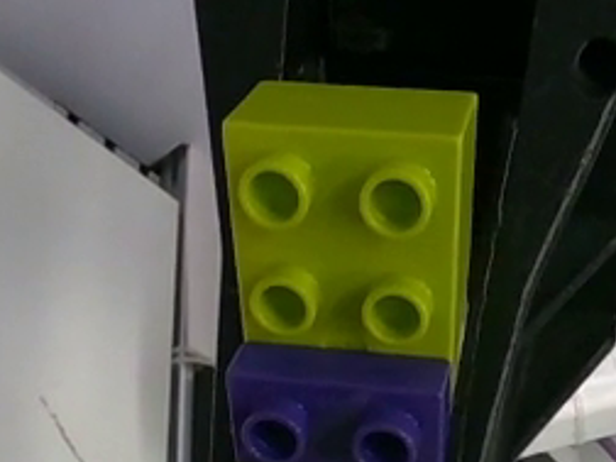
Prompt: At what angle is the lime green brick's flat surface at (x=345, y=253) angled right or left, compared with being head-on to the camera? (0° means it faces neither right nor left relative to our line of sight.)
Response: 15° left

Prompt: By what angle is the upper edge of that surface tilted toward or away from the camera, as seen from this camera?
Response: 22° toward the camera

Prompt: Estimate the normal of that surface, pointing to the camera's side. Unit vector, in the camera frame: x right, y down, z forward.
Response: [-0.27, 0.35, -0.90]

